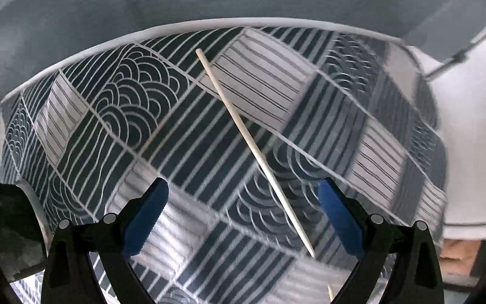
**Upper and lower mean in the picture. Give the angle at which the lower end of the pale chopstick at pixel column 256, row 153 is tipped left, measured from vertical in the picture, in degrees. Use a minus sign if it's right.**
-30

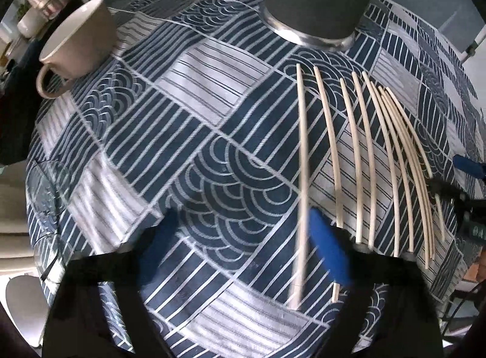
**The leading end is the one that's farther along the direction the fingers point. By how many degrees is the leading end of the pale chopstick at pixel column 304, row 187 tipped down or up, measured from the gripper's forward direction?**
62° up.

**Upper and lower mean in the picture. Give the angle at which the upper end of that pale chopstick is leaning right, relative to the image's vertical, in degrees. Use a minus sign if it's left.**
1

